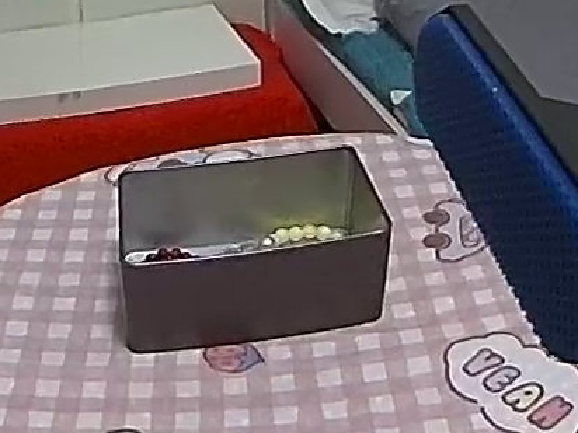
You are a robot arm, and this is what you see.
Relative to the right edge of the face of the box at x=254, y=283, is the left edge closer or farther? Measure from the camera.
closer

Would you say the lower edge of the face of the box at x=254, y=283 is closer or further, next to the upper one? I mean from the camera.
further

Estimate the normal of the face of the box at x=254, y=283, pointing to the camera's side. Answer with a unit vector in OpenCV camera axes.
[0.20, 0.55, -0.81]

